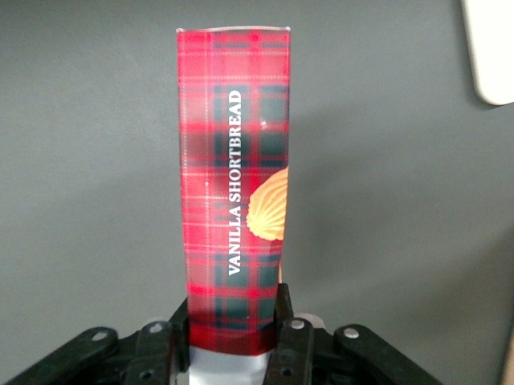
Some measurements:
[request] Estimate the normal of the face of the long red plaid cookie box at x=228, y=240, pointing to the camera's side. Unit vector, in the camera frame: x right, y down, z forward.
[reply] x=-0.05, y=0.11, z=-0.99
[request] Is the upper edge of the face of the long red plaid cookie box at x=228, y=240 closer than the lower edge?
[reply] yes
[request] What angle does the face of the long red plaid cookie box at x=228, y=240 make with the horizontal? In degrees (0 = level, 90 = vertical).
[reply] 8 degrees
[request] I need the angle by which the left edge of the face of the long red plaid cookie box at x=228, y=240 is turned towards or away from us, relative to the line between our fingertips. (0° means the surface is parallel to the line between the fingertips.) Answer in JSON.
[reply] {"direction": "away", "degrees": 3}
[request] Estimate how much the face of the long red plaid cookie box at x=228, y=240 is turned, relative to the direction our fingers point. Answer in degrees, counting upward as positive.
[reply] 3
